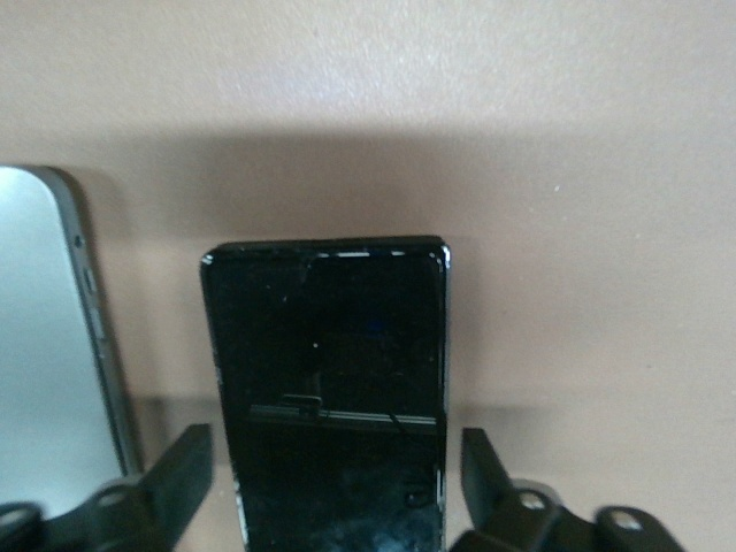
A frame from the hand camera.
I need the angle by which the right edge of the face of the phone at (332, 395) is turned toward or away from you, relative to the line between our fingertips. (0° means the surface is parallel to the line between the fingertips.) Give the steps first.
Normal (right, down, forward): x=-0.05, y=0.29, z=-0.95
Line between the fingertips: x=1.00, y=-0.01, z=0.00
Result: Toward by 3°
